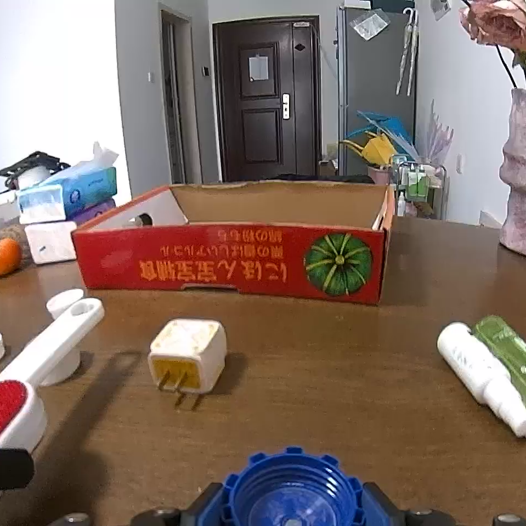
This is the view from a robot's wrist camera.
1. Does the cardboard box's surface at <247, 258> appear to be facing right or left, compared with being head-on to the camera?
left
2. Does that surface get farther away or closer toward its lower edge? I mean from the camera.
farther away
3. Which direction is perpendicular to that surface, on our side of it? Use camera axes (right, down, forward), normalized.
(-0.28, 0.39, -0.87)
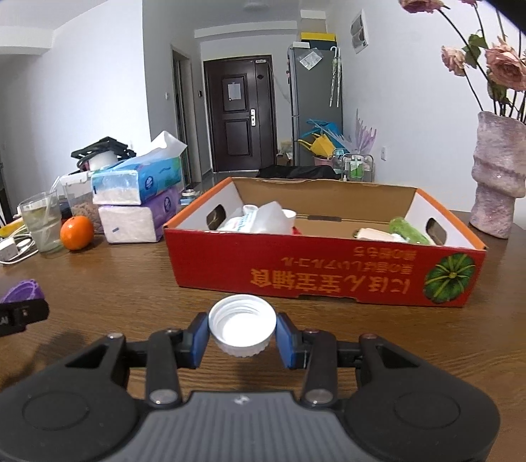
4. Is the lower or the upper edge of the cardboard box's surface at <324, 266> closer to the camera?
upper
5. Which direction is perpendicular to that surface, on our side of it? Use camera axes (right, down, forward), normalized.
(-0.18, 0.45, -0.88)
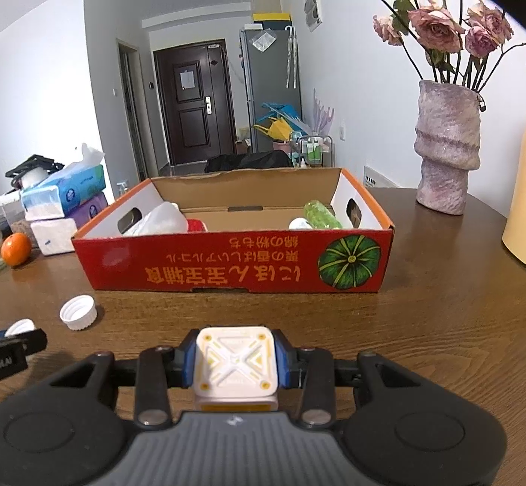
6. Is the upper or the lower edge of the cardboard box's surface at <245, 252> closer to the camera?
upper
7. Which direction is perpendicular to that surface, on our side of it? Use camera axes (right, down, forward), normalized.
(-0.05, 0.52, -0.85)
